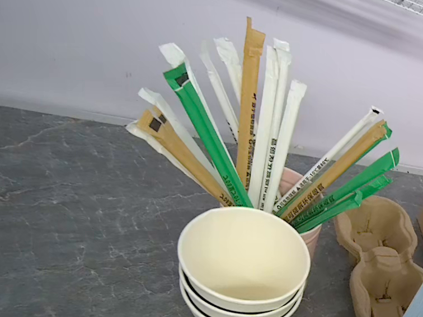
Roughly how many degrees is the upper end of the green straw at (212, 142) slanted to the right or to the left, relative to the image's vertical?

28° to the left

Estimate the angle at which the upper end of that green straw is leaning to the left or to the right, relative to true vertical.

24° to the left

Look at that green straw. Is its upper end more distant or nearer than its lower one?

nearer

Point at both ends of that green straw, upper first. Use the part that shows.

(171, 65) and (246, 207)

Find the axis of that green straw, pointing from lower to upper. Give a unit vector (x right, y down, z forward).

[-0.35, -0.77, -0.53]

